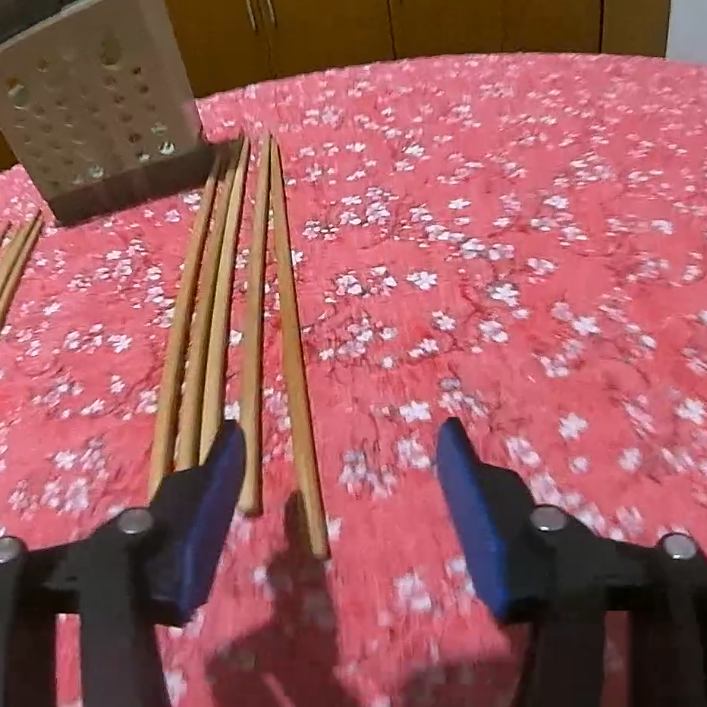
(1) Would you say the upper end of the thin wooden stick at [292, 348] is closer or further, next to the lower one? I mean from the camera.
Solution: Further.
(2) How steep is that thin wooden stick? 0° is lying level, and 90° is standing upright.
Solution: 0 degrees.
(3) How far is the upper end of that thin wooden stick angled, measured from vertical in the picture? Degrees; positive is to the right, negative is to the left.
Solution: -6
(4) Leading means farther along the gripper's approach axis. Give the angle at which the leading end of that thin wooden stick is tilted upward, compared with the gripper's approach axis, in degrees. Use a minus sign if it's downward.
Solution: 34
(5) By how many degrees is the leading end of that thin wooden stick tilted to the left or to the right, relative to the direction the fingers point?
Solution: 10 degrees left.
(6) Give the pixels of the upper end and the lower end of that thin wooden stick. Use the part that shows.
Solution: [273, 135] and [319, 559]
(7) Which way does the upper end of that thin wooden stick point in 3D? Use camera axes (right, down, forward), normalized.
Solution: (-0.17, -0.79, 0.59)
